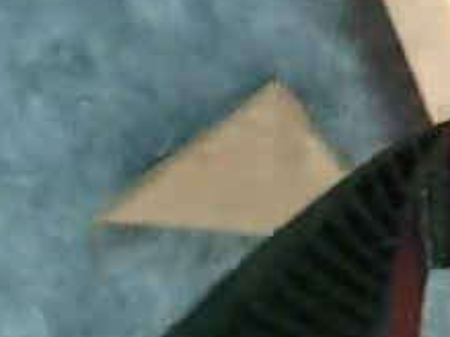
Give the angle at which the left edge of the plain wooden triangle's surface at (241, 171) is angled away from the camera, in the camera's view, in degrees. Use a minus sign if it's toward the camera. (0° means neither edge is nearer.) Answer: 6
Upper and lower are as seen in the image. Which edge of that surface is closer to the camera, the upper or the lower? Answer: The upper edge
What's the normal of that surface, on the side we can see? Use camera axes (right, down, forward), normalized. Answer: x=-0.11, y=0.30, z=-0.95
